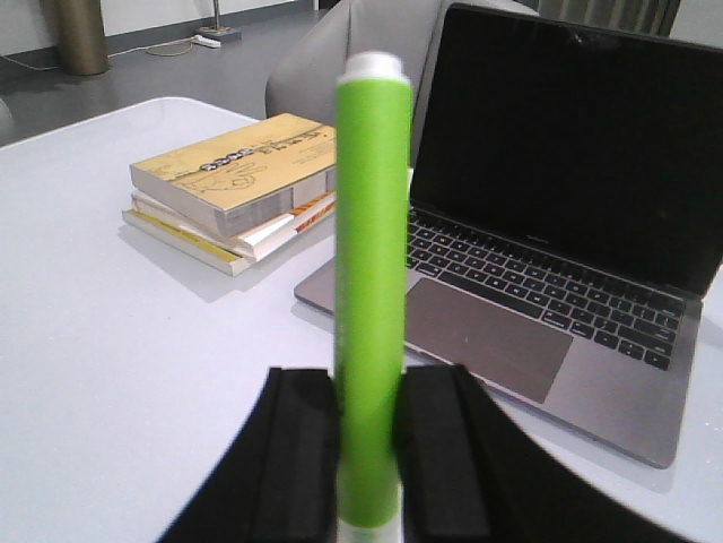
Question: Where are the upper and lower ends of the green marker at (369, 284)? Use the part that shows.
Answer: (370, 52) and (367, 527)

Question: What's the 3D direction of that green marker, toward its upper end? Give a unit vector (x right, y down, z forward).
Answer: [0.00, -0.97, -0.22]

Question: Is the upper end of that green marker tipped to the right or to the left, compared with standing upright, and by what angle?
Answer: Left by 3°

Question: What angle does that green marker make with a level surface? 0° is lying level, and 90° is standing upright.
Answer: 66°

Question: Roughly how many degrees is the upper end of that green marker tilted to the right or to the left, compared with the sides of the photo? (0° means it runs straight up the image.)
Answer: 0°

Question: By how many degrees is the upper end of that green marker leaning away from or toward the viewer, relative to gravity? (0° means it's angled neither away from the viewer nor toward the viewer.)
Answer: Away by 24°

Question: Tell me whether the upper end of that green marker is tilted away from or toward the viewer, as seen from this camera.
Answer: Toward

